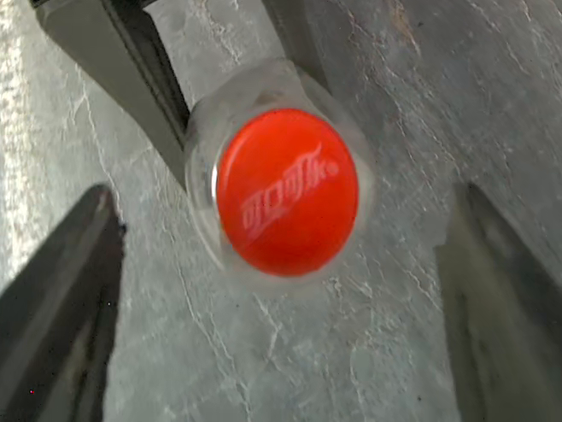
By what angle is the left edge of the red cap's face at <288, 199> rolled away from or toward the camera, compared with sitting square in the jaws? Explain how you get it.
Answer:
Normal (right, down, forward): [0.08, 0.31, -0.95]
Line between the fingertips: [1.00, 0.01, 0.00]
Result: 5 deg toward the camera
